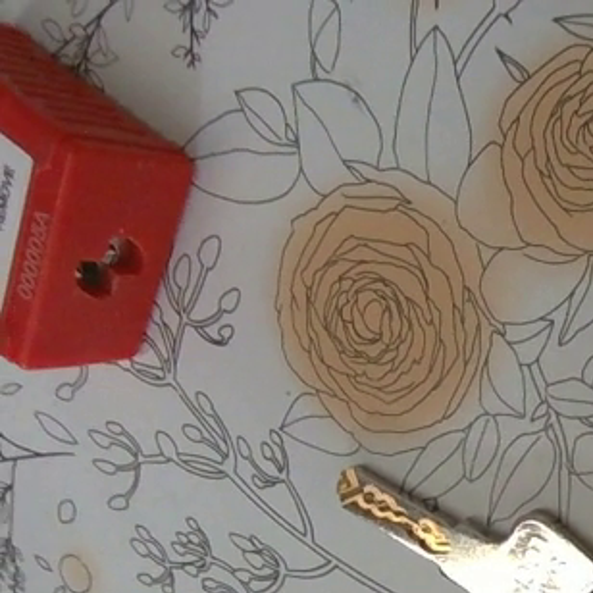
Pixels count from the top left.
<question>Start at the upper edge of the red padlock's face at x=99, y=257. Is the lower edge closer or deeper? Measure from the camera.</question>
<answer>Deeper</answer>
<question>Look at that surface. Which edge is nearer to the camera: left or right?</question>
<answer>The left edge</answer>
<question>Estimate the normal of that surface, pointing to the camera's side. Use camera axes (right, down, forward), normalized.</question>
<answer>[0.63, 0.50, -0.60]</answer>
